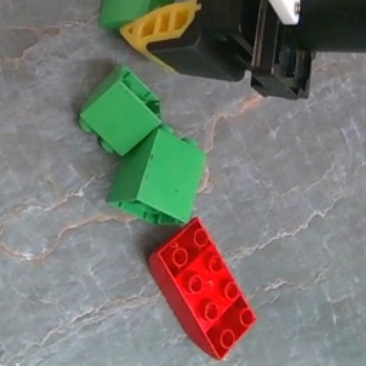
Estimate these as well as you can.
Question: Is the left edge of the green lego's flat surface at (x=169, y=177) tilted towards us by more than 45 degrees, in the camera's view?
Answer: no

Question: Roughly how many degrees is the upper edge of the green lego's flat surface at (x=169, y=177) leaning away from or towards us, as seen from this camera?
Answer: away by 6 degrees

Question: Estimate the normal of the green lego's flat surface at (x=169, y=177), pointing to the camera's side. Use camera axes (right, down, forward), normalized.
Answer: x=0.54, y=-0.09, z=-0.84

